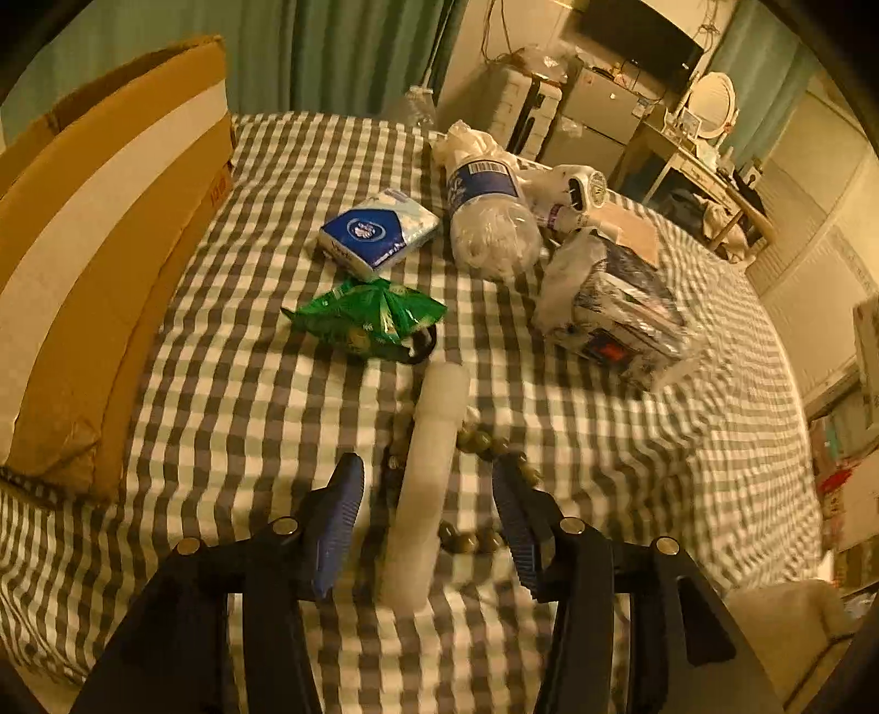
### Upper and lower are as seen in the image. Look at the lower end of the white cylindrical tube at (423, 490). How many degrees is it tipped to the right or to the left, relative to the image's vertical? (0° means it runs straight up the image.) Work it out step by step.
Ends: lower (395, 617); upper (450, 361)
Result: left by 12°

